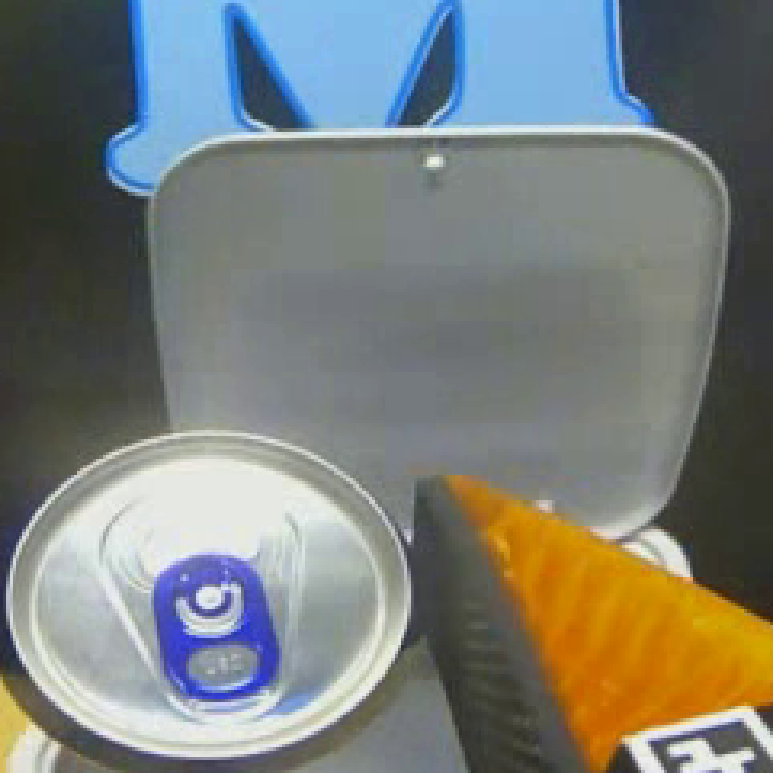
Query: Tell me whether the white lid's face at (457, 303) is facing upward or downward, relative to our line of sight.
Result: downward
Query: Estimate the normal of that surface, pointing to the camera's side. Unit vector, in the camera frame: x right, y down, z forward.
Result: (-0.04, 0.53, -0.85)
